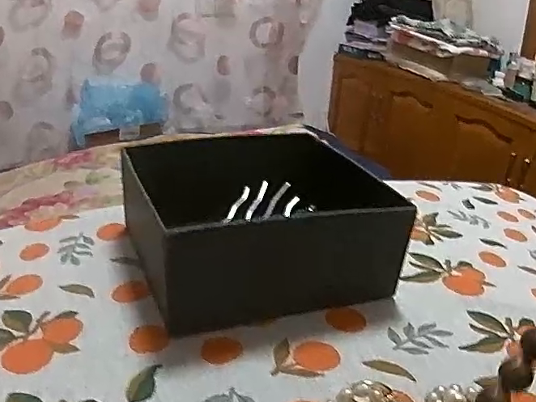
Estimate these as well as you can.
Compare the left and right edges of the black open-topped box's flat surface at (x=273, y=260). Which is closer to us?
left

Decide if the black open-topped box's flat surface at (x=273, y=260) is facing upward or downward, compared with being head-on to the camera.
down

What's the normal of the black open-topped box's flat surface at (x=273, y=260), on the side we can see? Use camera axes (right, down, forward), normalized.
[0.38, 0.41, -0.83]

